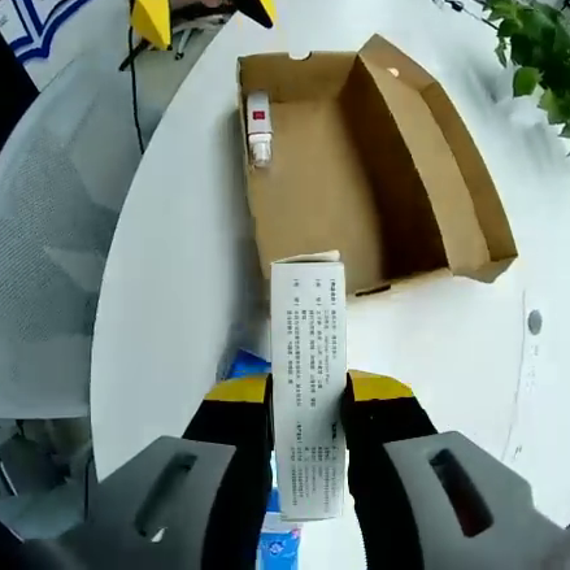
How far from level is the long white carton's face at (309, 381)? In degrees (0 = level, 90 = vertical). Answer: 4°.
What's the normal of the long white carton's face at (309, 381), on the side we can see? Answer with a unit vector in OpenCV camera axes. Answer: x=-0.04, y=-0.15, z=-0.99
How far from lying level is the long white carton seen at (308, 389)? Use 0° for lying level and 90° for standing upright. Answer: 0°.
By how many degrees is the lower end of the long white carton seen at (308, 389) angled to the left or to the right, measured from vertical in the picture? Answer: 3° right.
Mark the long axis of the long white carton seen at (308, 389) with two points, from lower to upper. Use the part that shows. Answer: (316, 521) and (301, 253)
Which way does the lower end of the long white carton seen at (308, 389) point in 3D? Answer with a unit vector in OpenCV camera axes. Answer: x=0.03, y=0.99, z=-0.16
